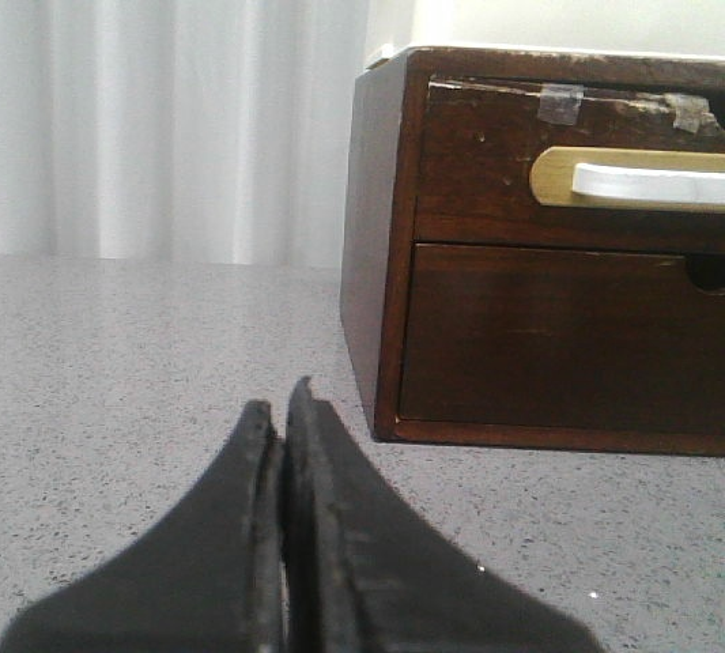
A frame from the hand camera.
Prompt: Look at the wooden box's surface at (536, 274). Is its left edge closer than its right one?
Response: yes

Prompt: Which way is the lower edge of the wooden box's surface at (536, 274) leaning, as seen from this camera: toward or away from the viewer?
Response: away from the viewer

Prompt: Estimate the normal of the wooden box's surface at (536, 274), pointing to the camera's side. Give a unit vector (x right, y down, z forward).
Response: (0.07, 0.30, -0.95)

